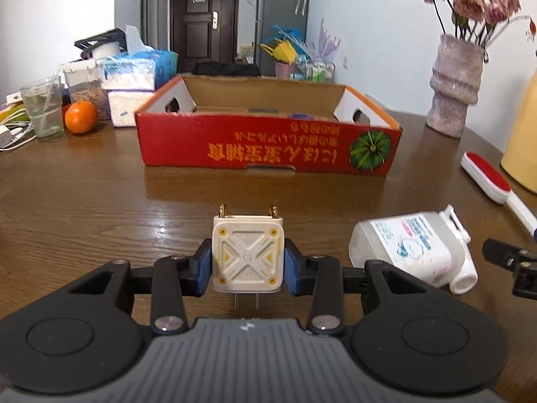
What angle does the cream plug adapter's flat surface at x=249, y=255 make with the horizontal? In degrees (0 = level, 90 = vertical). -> 52 deg
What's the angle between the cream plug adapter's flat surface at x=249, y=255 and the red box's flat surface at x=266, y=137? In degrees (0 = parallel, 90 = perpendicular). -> 39 deg
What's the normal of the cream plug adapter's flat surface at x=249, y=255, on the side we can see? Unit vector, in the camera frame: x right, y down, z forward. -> (0.13, 0.01, -0.99)
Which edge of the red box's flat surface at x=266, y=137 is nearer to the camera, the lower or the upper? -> Upper
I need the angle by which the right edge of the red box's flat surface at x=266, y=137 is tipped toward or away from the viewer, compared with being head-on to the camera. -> Away by 3 deg
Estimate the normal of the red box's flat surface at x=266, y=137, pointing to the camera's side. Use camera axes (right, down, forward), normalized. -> (0.05, 0.64, -0.77)
